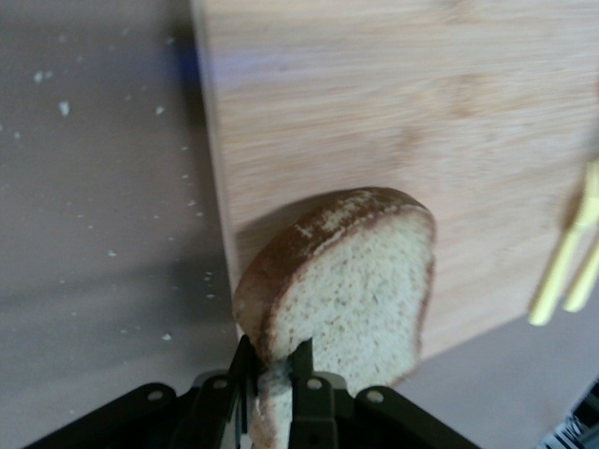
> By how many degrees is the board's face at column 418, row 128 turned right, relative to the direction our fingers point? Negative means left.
26
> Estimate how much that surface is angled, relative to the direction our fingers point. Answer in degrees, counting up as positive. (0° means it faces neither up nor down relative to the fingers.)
-26
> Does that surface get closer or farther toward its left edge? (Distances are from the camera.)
Closer.
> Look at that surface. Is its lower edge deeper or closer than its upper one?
Deeper.
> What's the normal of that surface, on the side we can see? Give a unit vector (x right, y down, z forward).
[0.40, 0.49, -0.77]
